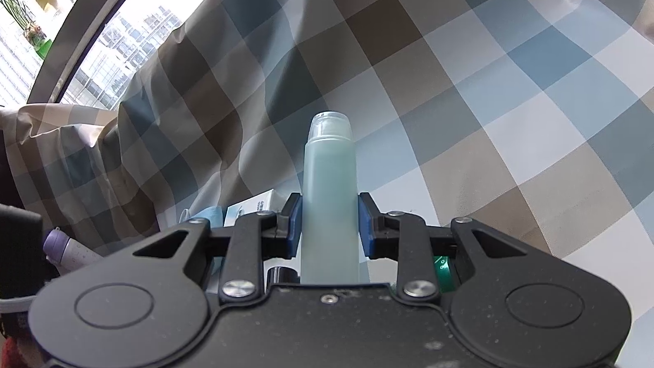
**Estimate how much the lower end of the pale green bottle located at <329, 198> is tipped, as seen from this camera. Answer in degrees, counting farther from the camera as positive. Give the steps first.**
Ends: lower <329, 284>; upper <330, 111>
Axis, upper to lower (right, down, forward): x=-0.01, y=0.93, z=-0.37
Result: -20

